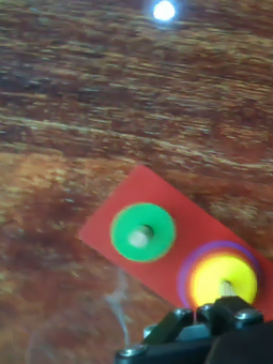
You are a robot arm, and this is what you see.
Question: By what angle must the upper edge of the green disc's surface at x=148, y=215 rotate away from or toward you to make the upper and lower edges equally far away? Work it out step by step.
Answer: Normal (right, down, forward): [-0.07, 0.00, -1.00]
Result: Turn it away from me by 4°.

